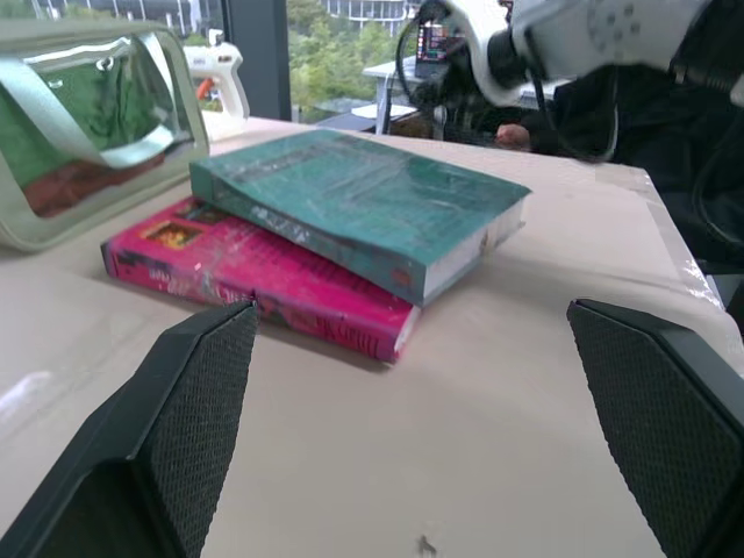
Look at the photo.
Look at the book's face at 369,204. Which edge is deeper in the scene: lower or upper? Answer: The upper edge
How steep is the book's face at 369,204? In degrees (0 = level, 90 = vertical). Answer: 1°
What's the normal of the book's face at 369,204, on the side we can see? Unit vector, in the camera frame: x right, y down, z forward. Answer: [0.03, -0.84, -0.54]
